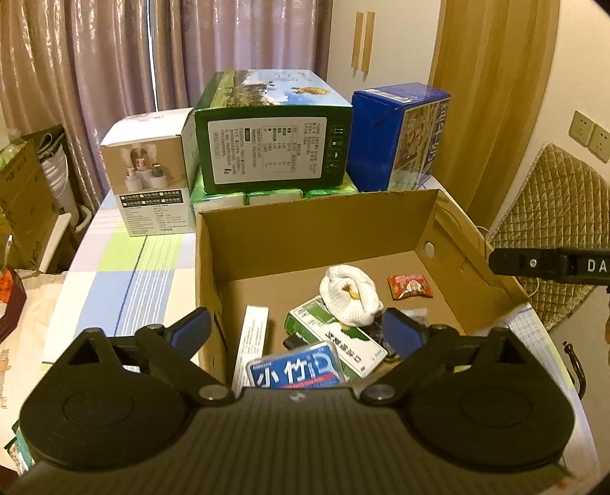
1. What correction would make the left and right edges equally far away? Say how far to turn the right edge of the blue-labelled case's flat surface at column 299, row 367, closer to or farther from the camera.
turn it farther from the camera by 6°
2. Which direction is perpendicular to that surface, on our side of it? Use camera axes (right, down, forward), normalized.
(-0.08, -0.52, -0.85)
